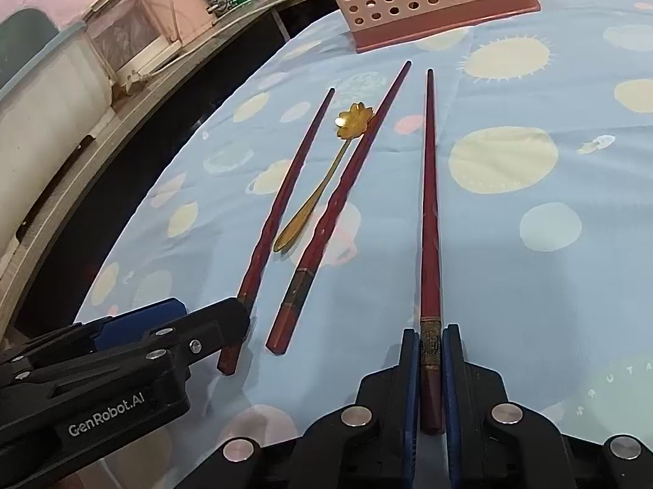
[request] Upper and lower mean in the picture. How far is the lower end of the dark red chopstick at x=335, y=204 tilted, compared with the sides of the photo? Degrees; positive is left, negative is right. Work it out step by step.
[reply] Ends: lower x=273, y=352; upper x=409, y=61
Result: 25
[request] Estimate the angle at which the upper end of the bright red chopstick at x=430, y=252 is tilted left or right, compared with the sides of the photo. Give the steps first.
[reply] Ends: upper x=429, y=69; lower x=431, y=434
Result: 0°
